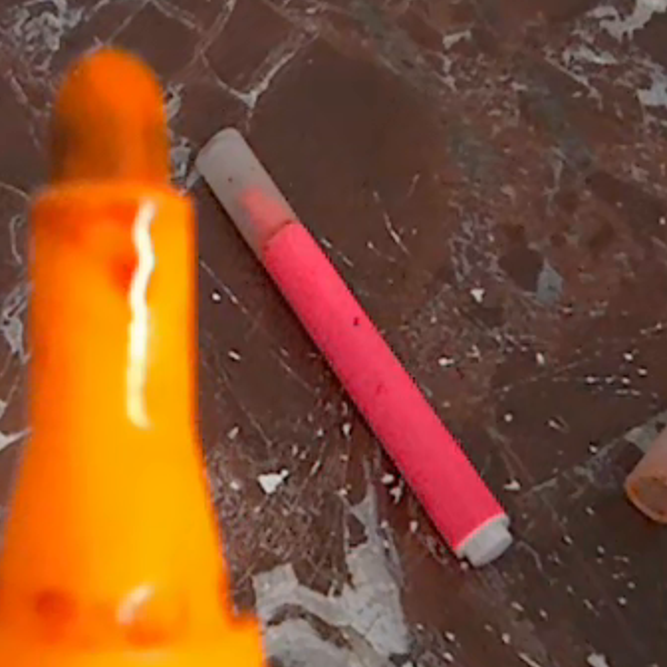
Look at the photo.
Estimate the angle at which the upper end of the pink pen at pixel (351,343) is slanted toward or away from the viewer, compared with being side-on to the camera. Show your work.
Ends: upper (213,137); lower (495,558)
Axis, lower to upper (right, down, forward): x=-0.53, y=-0.76, z=0.38
Result: 23 deg away from the viewer.
